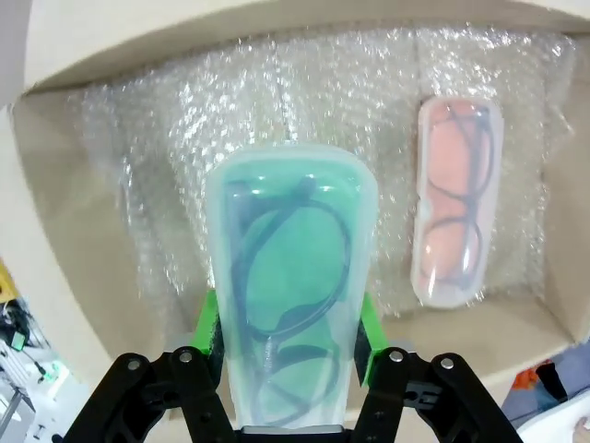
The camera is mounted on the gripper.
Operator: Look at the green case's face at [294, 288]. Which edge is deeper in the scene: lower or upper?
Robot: the lower edge
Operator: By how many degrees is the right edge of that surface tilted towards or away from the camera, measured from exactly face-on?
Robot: away from the camera by 2 degrees
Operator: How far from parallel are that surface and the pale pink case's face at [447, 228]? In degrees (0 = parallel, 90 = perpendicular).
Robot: 13 degrees
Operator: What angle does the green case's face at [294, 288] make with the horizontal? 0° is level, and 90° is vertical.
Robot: 11 degrees
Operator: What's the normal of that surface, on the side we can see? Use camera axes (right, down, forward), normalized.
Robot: [0.03, 0.24, -0.97]
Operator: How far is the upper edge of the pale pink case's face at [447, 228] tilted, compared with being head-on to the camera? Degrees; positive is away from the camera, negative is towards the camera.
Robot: -27
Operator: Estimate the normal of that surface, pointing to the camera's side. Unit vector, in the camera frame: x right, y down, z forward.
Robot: [-0.11, 0.41, -0.91]
